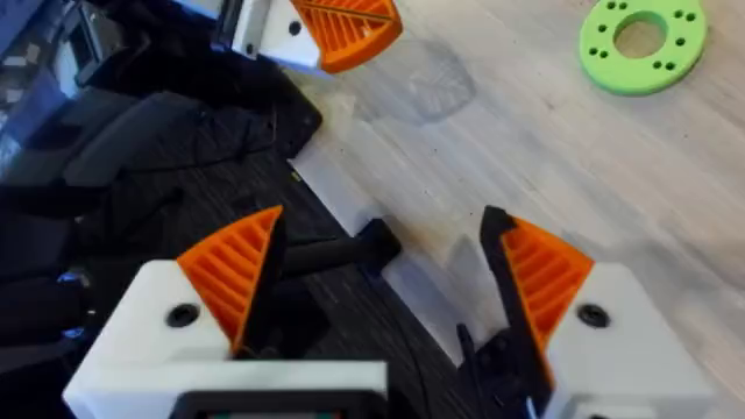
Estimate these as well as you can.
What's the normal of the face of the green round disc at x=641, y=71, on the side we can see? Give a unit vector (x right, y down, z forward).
[-0.47, 0.02, -0.88]

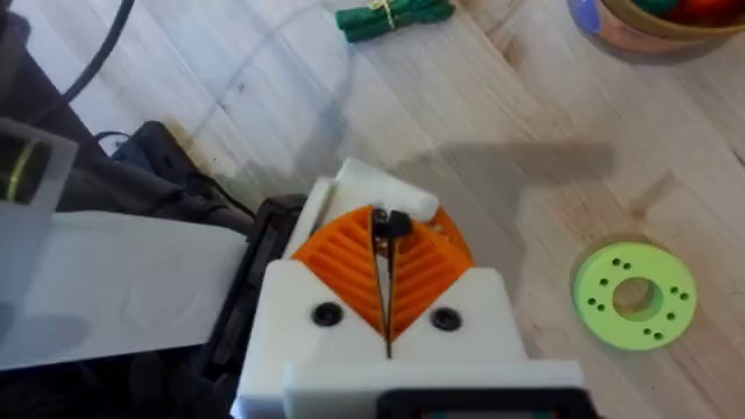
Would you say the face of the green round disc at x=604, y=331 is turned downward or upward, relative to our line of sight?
Down.

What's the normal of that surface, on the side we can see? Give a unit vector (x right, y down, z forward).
[-0.21, 0.12, -0.97]

